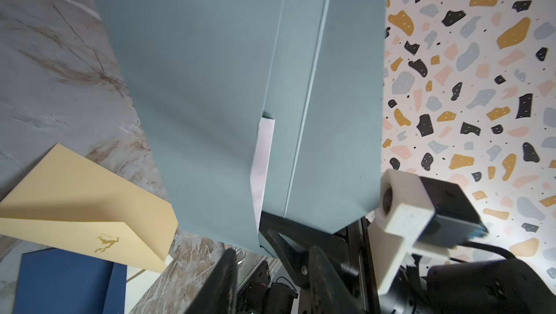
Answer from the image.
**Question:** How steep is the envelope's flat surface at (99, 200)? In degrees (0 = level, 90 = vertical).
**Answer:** 1°

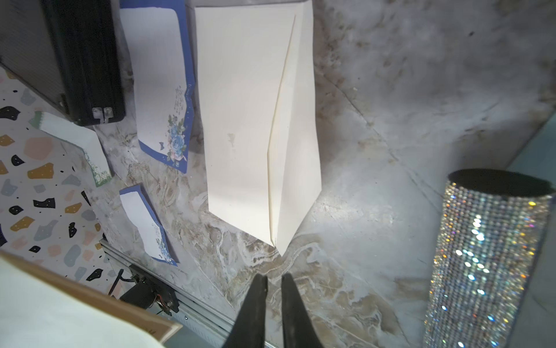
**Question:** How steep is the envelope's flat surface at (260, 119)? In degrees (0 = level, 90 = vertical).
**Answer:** 1°

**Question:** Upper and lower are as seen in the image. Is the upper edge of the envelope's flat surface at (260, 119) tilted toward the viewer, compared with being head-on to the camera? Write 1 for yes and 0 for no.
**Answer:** 1

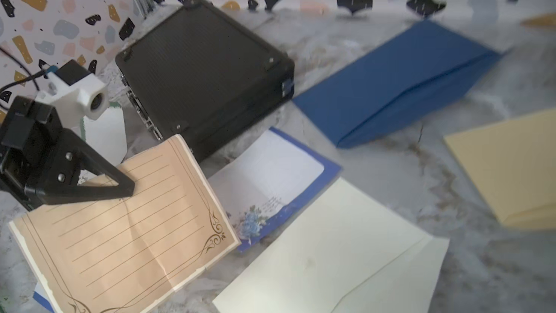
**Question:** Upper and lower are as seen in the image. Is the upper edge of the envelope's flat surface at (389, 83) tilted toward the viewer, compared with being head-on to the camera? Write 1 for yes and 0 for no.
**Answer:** 0

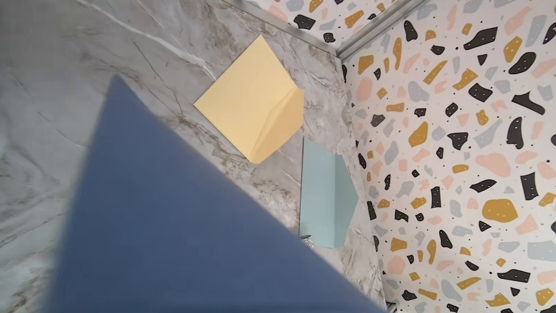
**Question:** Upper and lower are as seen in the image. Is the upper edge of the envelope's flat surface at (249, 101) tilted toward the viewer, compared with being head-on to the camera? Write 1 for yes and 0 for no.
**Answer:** 0

